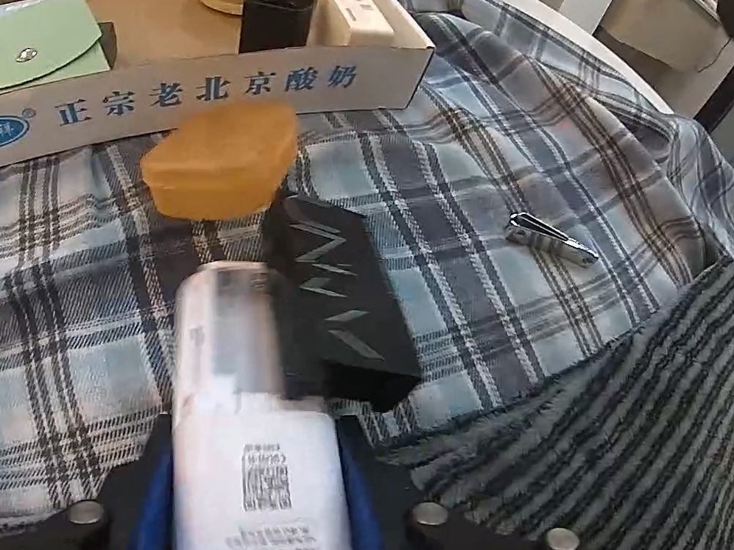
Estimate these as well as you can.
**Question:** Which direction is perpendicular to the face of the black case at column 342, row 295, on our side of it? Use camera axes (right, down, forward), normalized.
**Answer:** [0.39, -0.67, -0.63]

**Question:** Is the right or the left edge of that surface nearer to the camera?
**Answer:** The left edge.

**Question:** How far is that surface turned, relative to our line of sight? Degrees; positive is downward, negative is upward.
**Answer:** -43

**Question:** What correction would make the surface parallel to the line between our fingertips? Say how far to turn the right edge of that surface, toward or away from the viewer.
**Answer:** Turn it toward the viewer by 12 deg.

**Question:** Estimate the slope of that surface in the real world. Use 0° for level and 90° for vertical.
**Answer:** 16 deg.

